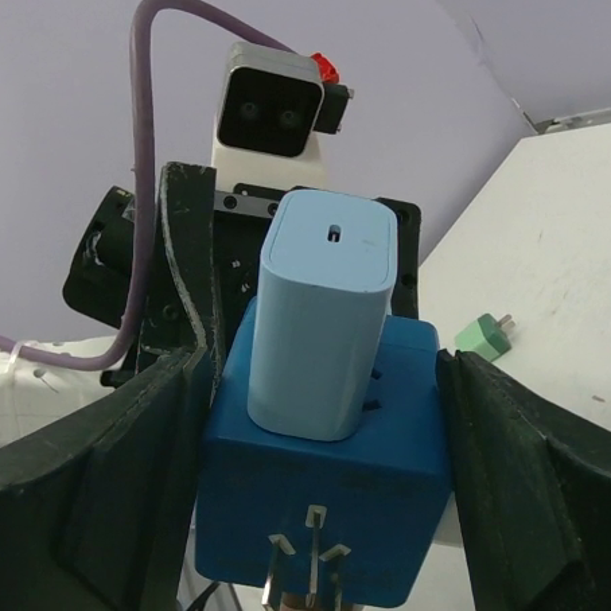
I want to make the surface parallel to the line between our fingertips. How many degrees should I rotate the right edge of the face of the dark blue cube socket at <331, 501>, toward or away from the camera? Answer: Turn it away from the camera by 4°
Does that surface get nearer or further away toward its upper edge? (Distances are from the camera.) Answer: Nearer
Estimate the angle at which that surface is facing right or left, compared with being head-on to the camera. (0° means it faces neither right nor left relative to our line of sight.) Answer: Left by 6°
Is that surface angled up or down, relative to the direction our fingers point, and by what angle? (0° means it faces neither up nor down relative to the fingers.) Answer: Up by 25°
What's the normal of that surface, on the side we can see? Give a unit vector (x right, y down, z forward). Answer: [-0.11, 0.45, -0.88]
